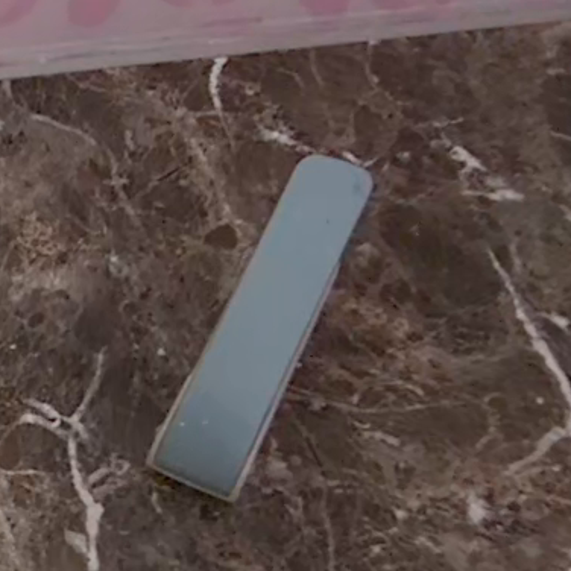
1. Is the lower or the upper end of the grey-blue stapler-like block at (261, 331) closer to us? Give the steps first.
Ends: lower (189, 486); upper (342, 160)
Axis, upper to lower (right, down, forward): [-0.32, 0.76, -0.56]
Result: lower
